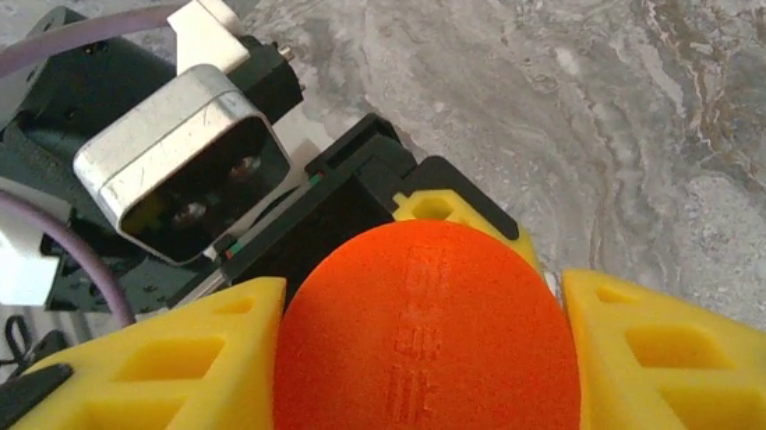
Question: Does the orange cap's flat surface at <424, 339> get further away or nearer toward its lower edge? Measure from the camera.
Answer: Nearer

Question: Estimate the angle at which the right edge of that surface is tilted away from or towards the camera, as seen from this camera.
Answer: 4 degrees towards the camera

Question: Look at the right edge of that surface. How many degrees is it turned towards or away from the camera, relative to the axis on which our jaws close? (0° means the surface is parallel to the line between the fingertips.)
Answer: 4 degrees towards the camera

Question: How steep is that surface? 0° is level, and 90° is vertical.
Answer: 23 degrees

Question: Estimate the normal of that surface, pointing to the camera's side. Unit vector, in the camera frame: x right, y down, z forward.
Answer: x=-0.13, y=-0.37, z=-0.92

